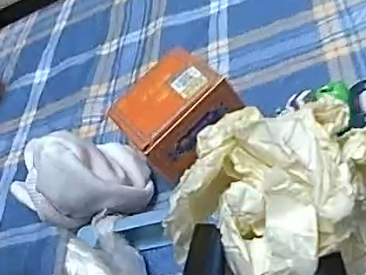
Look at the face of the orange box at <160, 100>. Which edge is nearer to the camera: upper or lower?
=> The lower edge.
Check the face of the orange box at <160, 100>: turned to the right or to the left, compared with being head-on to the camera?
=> Left.
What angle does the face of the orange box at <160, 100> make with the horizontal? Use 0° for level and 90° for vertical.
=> 3 deg.
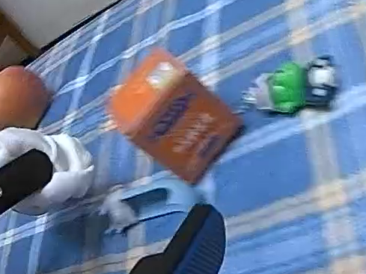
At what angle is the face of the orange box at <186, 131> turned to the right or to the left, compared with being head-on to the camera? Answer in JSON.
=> {"direction": "right", "degrees": 25}
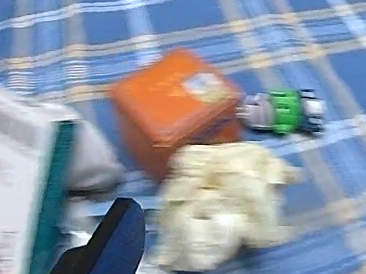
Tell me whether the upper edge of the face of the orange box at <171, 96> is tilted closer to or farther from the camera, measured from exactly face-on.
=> Farther.
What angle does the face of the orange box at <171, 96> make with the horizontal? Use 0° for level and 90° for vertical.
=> 4 deg.
